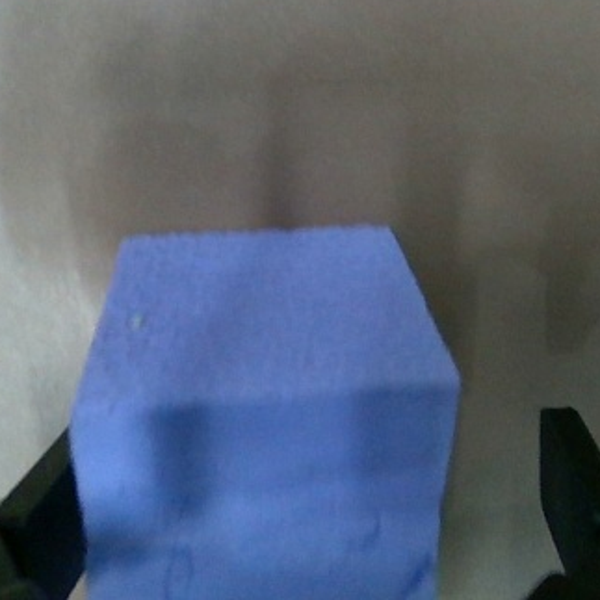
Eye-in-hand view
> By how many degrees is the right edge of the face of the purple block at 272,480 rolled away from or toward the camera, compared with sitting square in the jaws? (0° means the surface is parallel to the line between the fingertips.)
away by 8 deg
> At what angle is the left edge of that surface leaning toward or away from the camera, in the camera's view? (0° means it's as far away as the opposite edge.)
toward by 3 deg
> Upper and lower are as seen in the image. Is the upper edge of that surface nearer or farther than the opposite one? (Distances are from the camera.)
nearer
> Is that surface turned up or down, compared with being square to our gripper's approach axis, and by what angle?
down by 10 deg
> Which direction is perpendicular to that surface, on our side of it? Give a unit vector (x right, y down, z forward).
x=0.06, y=0.47, z=-0.88
